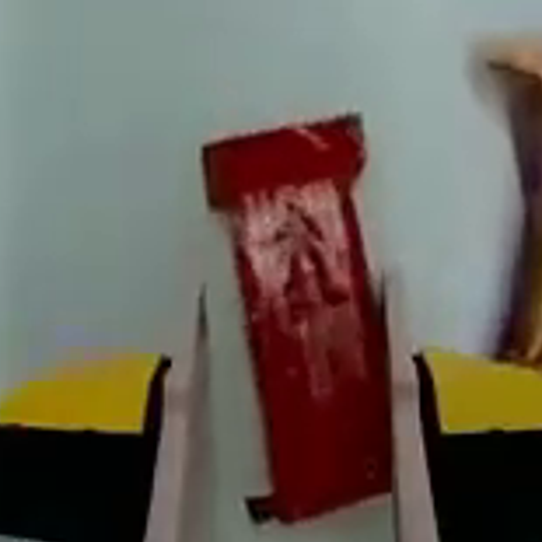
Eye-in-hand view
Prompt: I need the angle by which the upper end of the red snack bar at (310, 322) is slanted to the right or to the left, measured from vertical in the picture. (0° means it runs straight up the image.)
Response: 11° left

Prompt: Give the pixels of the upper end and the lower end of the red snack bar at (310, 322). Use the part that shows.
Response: (273, 128) and (349, 512)

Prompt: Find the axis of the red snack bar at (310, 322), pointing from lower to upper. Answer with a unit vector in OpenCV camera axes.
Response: [-0.18, -0.98, 0.10]

